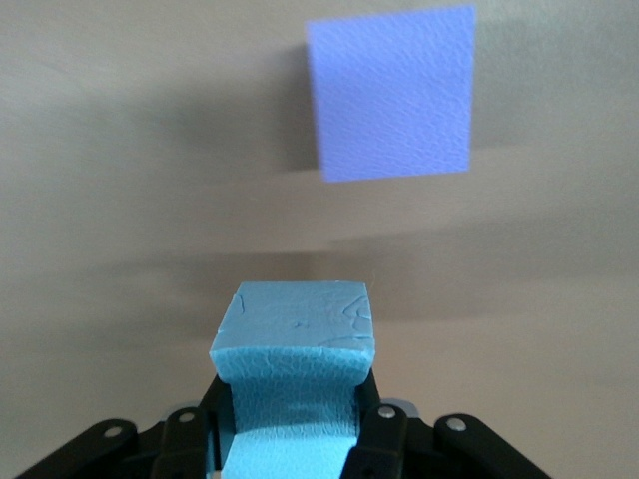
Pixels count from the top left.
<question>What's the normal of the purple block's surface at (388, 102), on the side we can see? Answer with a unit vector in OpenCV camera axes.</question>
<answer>(-0.14, 0.44, -0.89)</answer>
